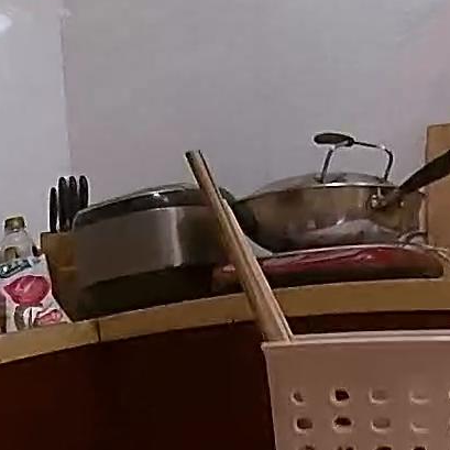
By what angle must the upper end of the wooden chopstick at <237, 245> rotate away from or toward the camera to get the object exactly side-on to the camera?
turn it toward the camera by 6 degrees
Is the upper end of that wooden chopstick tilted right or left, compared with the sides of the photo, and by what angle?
left by 25 degrees
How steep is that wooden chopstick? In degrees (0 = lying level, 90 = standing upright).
72 degrees
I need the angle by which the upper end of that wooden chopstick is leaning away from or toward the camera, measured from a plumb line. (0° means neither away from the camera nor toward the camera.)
away from the camera by 2 degrees
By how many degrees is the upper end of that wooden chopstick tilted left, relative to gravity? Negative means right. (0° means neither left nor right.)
18
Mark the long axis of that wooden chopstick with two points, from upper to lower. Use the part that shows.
<190, 150> and <282, 343>
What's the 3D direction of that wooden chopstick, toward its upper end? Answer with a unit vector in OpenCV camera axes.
x=-0.40, y=-0.90, z=0.14
